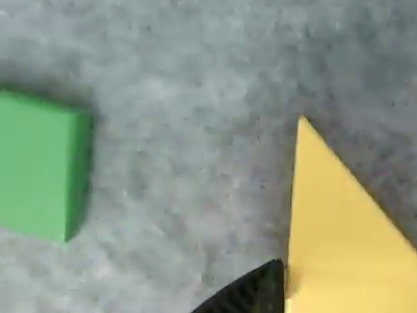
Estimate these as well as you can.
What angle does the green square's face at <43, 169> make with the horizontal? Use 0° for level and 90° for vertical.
2 degrees.

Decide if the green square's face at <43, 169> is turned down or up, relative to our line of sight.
Down.

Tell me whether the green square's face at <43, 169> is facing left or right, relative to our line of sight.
Left.

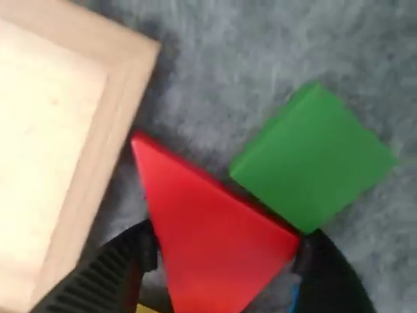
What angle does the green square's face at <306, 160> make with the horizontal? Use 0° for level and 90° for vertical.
3 degrees.

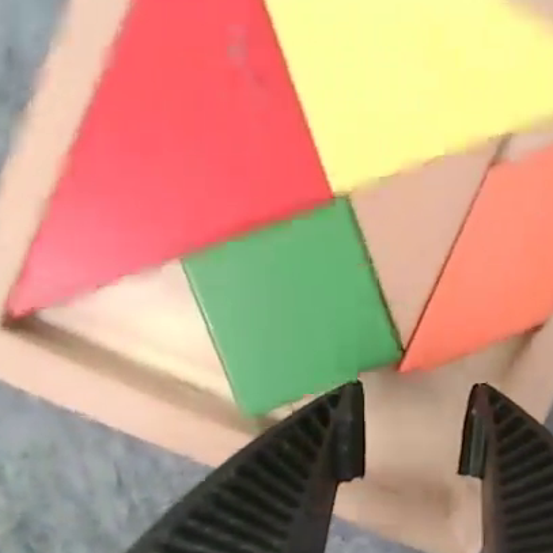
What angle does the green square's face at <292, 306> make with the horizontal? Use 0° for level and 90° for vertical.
0 degrees.

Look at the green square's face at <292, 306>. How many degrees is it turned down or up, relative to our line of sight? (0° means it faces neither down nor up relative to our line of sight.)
Down by 6 degrees.

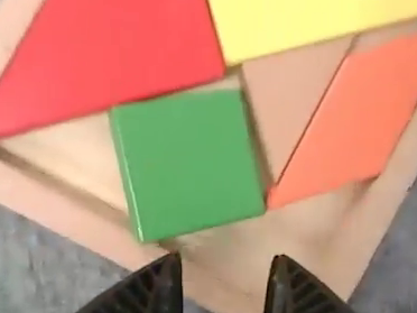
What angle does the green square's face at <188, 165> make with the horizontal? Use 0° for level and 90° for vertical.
4 degrees.

